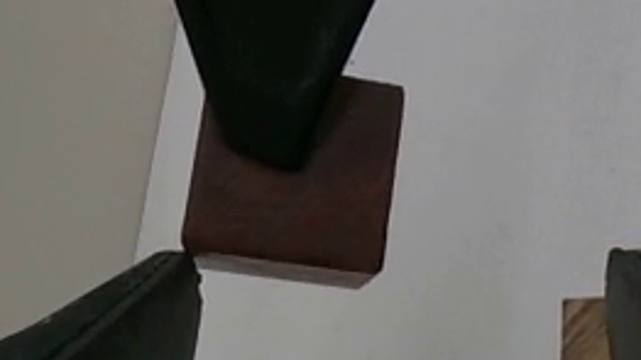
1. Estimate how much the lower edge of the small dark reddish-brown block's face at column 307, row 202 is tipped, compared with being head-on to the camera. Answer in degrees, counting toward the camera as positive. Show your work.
Normal (right, down, forward): x=0.09, y=-0.10, z=-0.99
Result: 5
